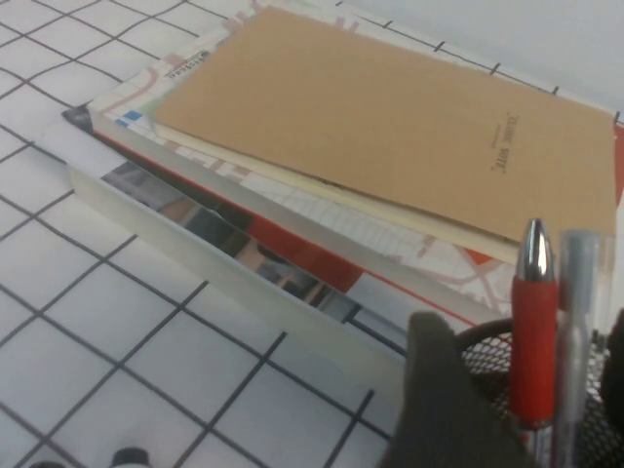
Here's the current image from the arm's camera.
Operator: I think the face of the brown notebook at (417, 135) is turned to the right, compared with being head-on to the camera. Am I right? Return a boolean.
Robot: True
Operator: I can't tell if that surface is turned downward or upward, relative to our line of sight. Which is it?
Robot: Up.
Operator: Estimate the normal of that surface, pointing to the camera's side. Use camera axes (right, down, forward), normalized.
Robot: x=0.13, y=-0.71, z=-0.70
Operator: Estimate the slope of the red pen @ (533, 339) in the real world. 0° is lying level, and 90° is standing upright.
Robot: 57 deg.
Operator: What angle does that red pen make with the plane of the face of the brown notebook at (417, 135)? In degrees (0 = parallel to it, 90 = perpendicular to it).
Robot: 58 deg.
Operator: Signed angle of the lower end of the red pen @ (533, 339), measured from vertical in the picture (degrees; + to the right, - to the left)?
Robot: -1
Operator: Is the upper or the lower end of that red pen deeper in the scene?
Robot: Lower.
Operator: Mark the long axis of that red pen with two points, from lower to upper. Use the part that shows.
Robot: (531, 465) and (535, 219)
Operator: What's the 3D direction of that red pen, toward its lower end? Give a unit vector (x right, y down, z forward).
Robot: x=0.09, y=0.96, z=0.27
